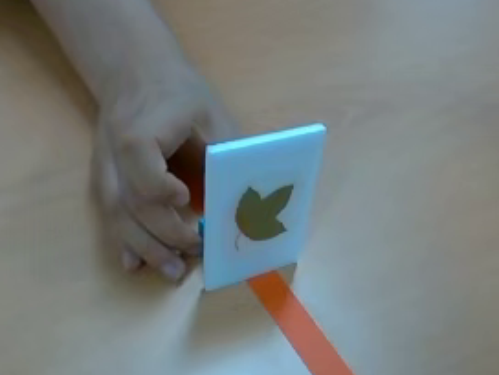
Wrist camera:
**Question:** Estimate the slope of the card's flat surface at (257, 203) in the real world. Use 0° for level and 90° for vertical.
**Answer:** 89°

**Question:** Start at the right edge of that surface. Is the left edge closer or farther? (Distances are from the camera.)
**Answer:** closer

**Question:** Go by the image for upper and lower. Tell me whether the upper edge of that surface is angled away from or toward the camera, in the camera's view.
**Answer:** toward

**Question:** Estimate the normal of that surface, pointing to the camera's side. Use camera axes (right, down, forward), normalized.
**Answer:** [0.43, 0.63, -0.64]

